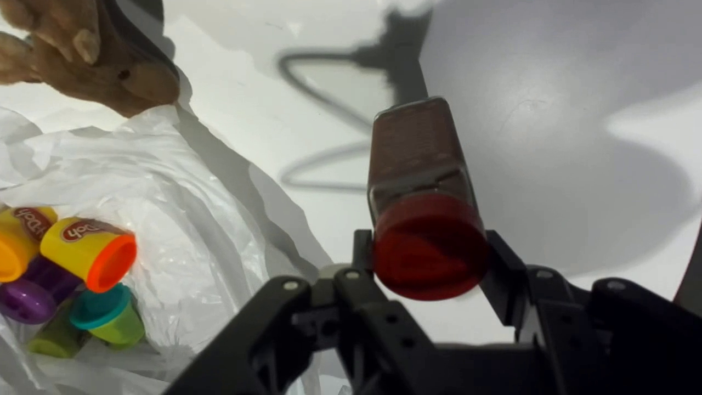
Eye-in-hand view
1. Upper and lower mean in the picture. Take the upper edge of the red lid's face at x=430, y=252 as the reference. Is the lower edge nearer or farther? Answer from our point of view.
Farther.
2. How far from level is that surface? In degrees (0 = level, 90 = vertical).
6 degrees.
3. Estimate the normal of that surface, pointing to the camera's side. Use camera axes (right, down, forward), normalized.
[-0.05, 0.44, -0.89]
